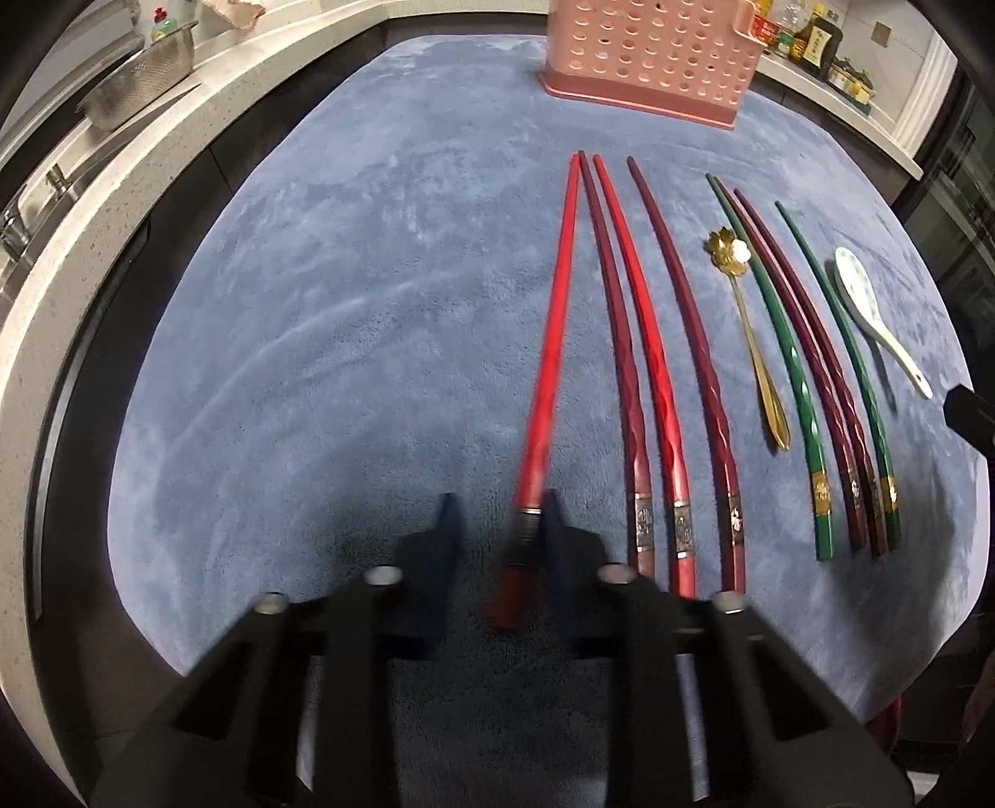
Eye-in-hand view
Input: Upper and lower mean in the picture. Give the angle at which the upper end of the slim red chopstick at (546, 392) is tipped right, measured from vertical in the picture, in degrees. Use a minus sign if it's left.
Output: 8
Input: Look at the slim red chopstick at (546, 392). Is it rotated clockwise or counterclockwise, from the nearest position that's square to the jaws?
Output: clockwise
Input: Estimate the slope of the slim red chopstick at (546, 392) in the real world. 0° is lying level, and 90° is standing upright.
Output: 0 degrees
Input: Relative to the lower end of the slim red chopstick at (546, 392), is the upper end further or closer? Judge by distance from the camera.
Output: further
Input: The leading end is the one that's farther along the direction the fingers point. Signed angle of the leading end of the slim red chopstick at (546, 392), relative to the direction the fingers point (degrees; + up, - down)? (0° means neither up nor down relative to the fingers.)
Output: 53
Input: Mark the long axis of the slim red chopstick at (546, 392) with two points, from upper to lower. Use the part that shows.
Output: (574, 153) and (505, 630)
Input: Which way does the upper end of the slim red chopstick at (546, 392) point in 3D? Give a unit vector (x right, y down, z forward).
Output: x=0.18, y=-0.91, z=0.36
